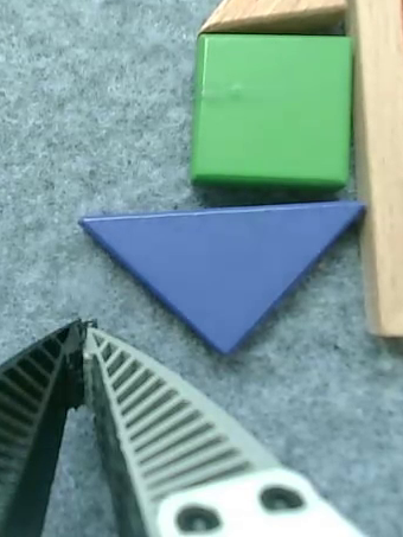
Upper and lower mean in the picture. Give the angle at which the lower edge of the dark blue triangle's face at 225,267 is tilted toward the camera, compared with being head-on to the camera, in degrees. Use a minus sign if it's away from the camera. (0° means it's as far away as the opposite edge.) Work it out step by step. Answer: Normal (right, down, forward): x=0.08, y=-0.03, z=-1.00
Result: 2
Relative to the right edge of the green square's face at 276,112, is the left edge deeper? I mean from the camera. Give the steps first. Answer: Normal (right, down, forward): x=0.09, y=-0.02, z=-1.00
Result: No.
